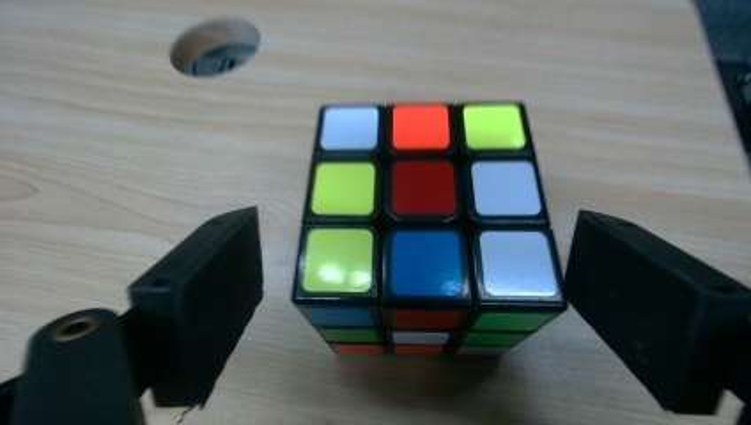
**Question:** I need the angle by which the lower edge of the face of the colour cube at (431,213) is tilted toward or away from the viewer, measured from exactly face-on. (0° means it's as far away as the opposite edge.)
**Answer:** Toward by 28 degrees.

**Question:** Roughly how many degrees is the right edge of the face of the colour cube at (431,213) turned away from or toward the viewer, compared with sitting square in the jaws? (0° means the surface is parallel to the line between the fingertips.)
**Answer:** Toward by 3 degrees.

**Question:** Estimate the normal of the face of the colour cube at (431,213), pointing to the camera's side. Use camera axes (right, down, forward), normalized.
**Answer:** [-0.05, -0.47, -0.88]

